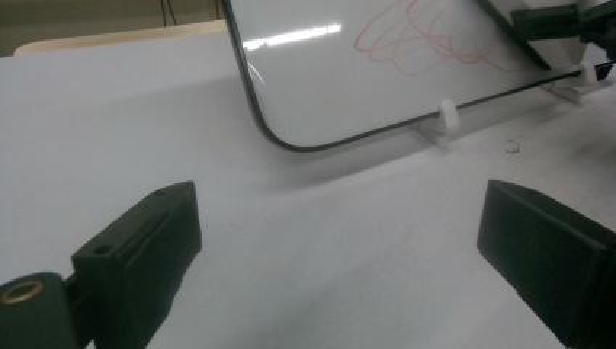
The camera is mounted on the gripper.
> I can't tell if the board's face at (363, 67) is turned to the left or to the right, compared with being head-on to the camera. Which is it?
to the right
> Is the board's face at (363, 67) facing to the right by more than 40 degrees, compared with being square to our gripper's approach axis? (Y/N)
N
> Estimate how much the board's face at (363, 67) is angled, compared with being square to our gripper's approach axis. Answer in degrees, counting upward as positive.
18
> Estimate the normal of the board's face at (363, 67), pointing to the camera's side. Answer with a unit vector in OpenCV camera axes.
x=0.35, y=-0.01, z=-0.94
